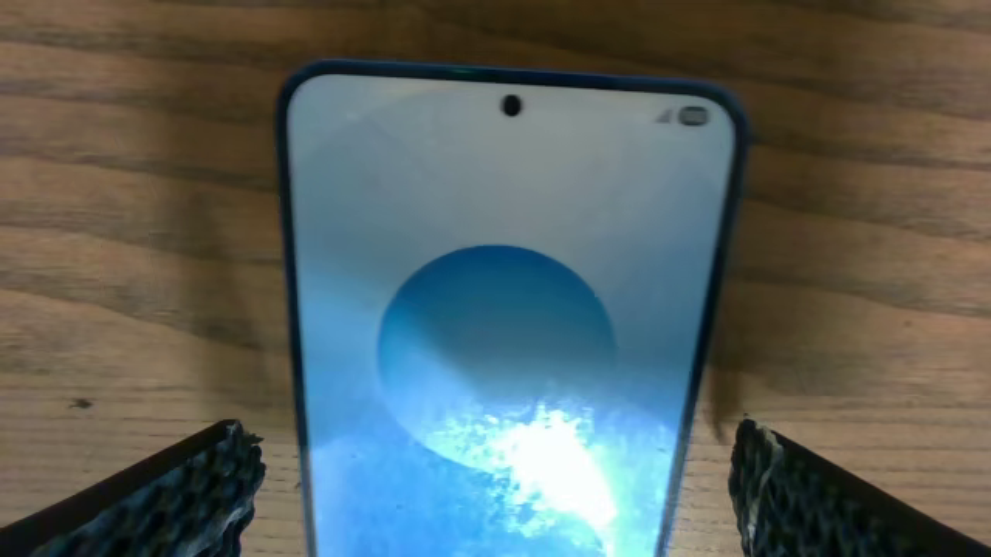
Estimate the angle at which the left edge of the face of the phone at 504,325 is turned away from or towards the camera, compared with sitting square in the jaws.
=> 0°
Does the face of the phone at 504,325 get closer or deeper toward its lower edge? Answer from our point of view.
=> deeper
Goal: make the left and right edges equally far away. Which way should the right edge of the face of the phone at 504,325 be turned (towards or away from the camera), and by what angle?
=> turn it towards the camera by 1°
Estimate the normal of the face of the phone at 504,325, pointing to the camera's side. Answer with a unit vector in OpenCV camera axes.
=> x=-0.01, y=0.28, z=-0.96
